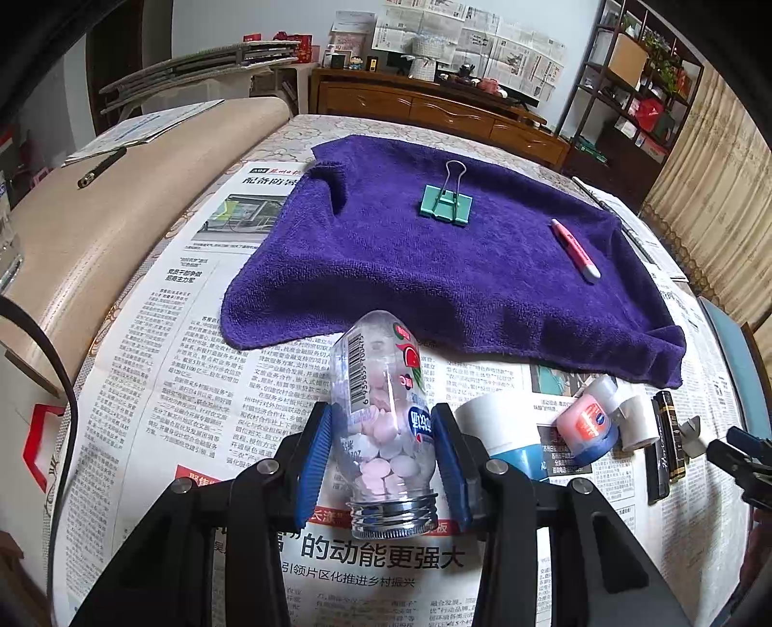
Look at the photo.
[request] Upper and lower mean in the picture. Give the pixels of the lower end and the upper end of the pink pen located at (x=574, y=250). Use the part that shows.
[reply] (x=596, y=281) and (x=551, y=219)
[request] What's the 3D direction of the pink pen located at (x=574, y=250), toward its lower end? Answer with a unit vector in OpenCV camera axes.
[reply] (0.12, 0.79, -0.60)
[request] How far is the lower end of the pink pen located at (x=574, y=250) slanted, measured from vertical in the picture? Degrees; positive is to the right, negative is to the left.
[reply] 36
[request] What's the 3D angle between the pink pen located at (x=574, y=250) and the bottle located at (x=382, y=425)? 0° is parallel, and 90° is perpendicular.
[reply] 12 degrees
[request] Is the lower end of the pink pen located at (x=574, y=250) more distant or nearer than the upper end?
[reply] nearer
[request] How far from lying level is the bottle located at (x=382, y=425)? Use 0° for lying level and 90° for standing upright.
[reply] 12 degrees
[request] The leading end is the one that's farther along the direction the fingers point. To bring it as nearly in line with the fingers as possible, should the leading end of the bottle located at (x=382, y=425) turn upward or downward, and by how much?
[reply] turn it 54 degrees downward
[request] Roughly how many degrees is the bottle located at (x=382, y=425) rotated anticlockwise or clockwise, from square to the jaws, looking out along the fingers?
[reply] 8 degrees anticlockwise
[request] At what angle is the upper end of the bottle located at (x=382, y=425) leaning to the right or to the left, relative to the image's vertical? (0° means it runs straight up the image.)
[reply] 6 degrees to the left
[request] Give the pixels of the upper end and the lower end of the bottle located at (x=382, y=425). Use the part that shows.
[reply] (x=370, y=311) and (x=395, y=538)
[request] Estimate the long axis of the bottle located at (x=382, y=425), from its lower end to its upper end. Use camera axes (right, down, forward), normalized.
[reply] (-0.11, -0.90, 0.42)
